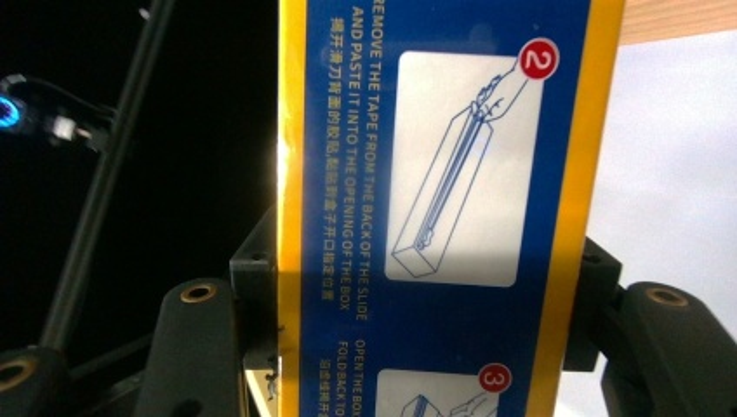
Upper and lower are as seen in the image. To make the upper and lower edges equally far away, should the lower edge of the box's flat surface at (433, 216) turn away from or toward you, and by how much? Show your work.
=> Normal (right, down, forward): (-0.01, 0.21, -0.98)
Result: turn it toward me by 14°
